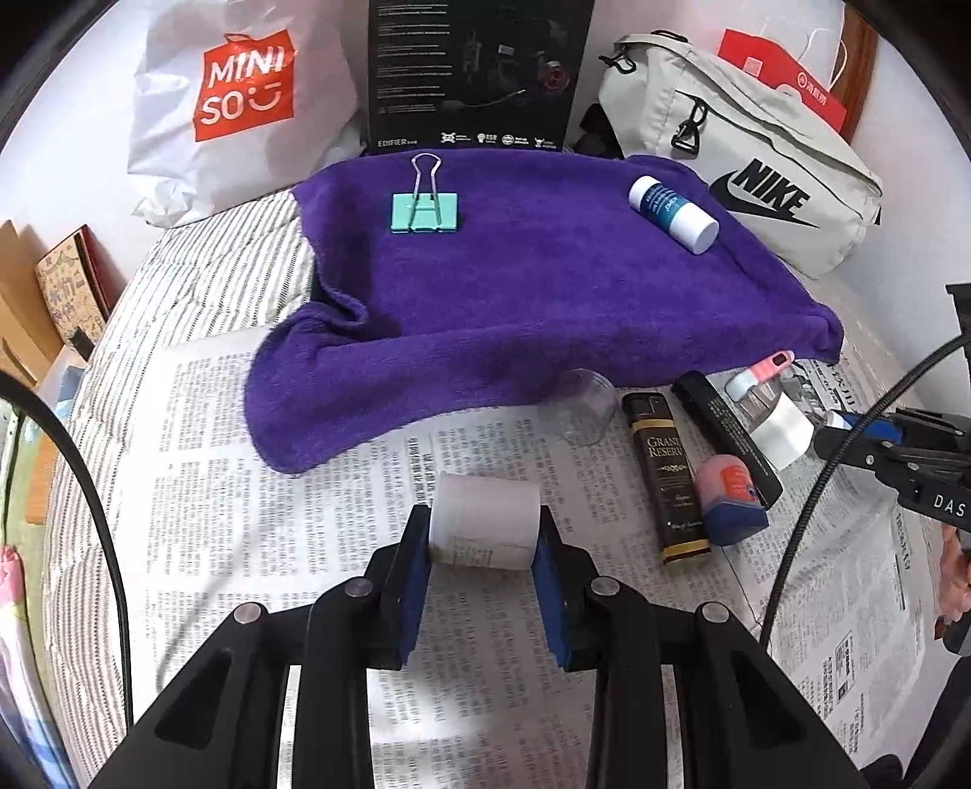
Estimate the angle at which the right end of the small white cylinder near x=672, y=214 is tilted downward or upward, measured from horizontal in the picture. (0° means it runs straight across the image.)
Down by 35°

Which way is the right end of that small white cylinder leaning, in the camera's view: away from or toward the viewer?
Toward

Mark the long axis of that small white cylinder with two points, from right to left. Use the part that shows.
x=712, y=244 and x=631, y=186

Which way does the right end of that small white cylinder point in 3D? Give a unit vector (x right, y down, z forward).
(0.53, 0.72, -0.45)

